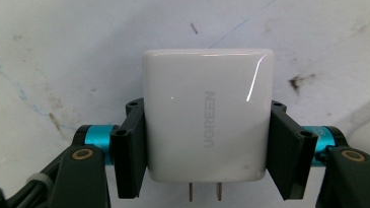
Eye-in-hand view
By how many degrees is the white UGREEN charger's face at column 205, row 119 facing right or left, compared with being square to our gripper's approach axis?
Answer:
1° left
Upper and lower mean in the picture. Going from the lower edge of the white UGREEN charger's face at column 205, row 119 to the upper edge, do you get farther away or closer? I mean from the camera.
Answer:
Closer
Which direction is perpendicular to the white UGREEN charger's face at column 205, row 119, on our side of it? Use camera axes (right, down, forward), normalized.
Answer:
[-0.01, 0.17, -0.99]
